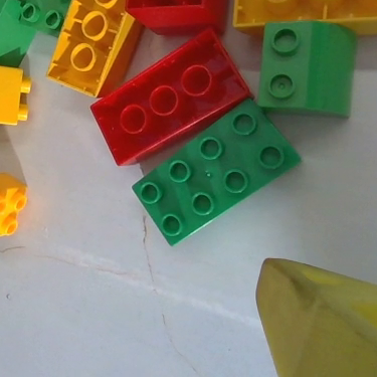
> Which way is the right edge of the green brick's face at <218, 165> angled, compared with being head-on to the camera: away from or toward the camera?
Toward
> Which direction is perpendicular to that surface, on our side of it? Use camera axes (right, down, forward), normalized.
(-0.27, 0.11, -0.96)
